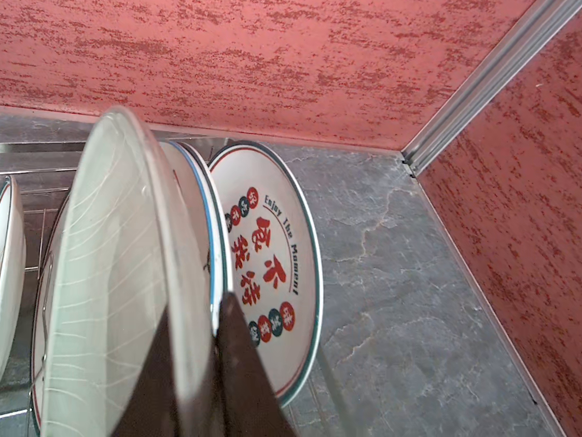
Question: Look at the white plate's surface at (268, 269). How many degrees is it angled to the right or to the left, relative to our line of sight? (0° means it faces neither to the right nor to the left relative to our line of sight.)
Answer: left by 52 deg

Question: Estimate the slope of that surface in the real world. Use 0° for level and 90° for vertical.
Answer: 78 deg

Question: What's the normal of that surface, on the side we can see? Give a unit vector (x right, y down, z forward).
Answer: [-0.75, 0.00, -0.66]

